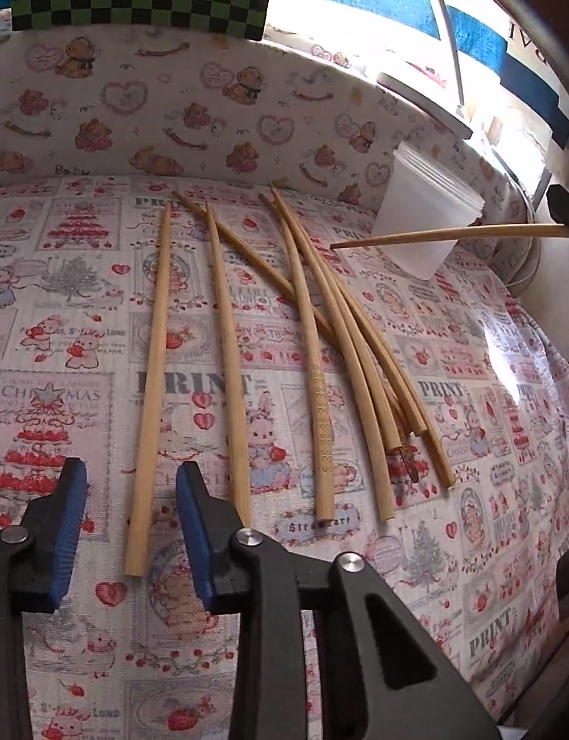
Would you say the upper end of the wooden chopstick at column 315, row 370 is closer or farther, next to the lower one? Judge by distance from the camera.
farther
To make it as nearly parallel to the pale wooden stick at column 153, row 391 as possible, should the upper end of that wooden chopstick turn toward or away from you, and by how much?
0°
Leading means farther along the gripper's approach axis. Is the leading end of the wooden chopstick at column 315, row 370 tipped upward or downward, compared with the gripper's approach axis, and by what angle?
upward by 44°
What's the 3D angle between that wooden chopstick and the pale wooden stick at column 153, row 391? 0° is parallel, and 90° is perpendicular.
4°
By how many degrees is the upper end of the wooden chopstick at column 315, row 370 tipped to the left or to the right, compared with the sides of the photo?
to the left by 7°
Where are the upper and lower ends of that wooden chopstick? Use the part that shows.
column 283, row 220 and column 323, row 523
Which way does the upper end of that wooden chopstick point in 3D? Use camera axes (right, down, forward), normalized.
(-0.07, -0.83, 0.55)
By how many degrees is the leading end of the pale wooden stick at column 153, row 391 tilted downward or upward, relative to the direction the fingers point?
upward by 42°
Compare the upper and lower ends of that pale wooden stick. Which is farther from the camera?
the upper end
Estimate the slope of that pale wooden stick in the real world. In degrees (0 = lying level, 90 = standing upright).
0°
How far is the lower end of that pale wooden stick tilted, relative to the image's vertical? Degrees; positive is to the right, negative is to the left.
-5
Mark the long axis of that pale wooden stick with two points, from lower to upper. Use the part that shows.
column 134, row 576 and column 167, row 205
